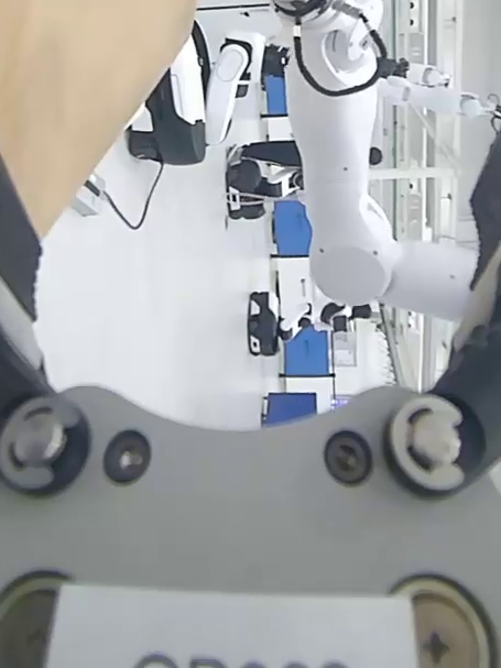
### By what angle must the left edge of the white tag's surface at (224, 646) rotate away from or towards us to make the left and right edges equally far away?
turn it 5 degrees towards us

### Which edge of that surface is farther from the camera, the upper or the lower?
upper

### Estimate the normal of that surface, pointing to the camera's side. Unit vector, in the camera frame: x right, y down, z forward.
x=-0.05, y=-0.56, z=-0.83

